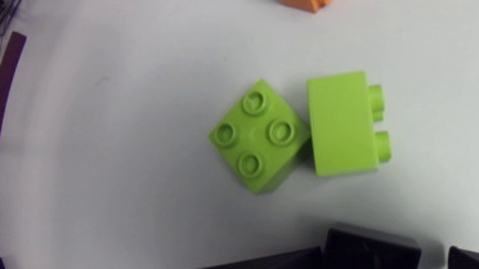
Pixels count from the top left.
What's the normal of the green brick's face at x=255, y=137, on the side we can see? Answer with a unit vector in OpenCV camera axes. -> [-0.47, -0.13, -0.87]
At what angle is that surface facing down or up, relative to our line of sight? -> 8° up
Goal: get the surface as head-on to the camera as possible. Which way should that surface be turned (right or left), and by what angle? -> turn it 25° right
